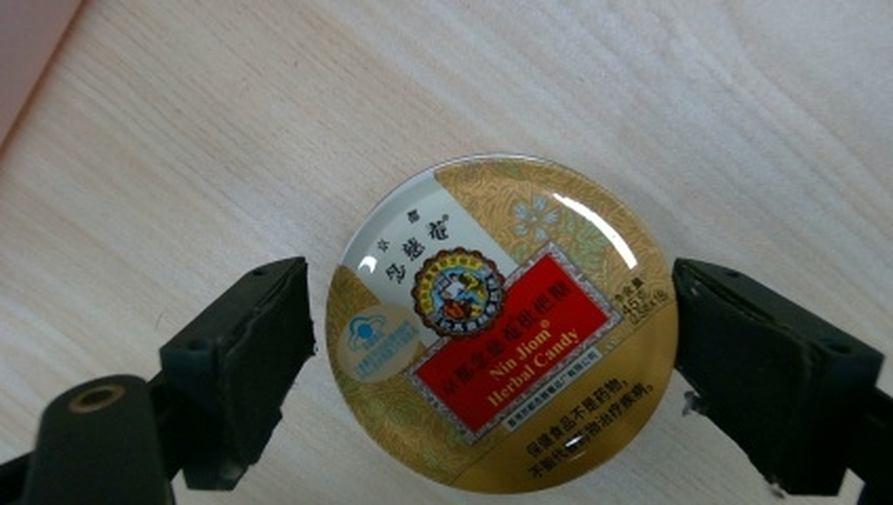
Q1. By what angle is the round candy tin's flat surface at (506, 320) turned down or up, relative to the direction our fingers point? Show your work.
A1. Normal (right, down, forward): x=-0.04, y=0.14, z=-0.99
Fingers: x=-0.01, y=-0.31, z=0.95
Result: 10° up

